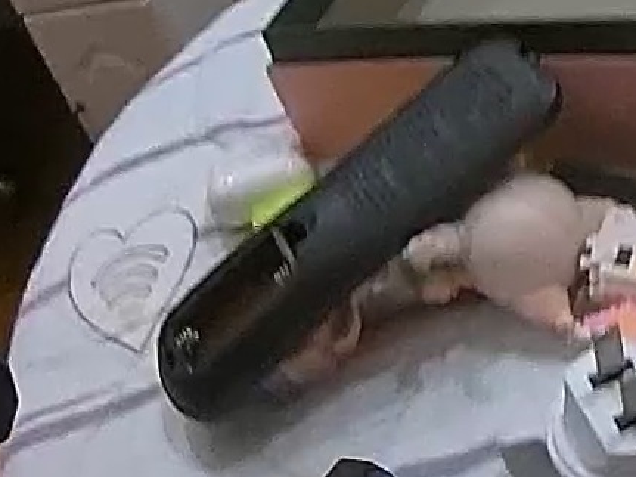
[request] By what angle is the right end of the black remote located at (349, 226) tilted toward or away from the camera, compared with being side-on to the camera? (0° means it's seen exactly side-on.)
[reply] Toward by 6°.
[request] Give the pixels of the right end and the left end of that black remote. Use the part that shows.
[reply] (544, 65) and (167, 398)
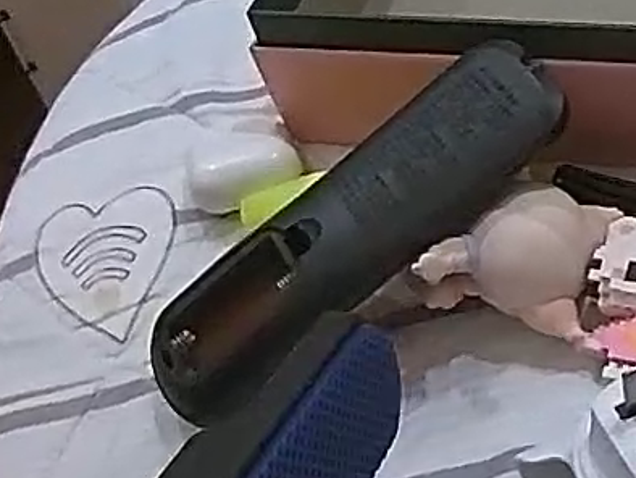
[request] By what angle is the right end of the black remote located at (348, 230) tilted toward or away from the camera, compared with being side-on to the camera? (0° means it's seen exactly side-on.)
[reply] Toward by 4°.
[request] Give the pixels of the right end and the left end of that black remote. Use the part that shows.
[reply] (542, 68) and (162, 395)
